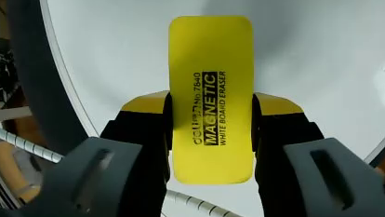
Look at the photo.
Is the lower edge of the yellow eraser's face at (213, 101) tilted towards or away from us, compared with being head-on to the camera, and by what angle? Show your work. Normal (right, down, forward): (-0.10, 0.25, -0.96)
Result: 12 degrees away
